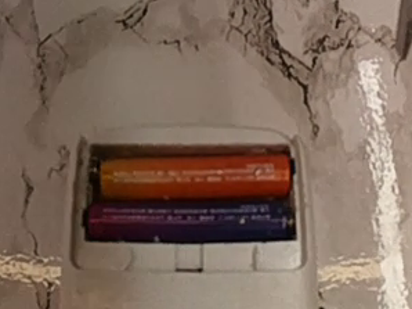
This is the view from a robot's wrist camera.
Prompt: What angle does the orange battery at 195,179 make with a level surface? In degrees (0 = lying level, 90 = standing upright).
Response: 5 degrees

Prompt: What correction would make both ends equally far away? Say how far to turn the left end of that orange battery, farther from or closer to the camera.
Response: 0 degrees

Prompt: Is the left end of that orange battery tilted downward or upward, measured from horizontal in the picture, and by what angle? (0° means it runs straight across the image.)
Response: 1 degree down

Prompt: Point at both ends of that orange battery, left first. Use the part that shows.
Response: 100,179 and 291,176

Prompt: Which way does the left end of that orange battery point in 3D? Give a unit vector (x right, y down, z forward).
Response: (-1.00, 0.02, -0.02)

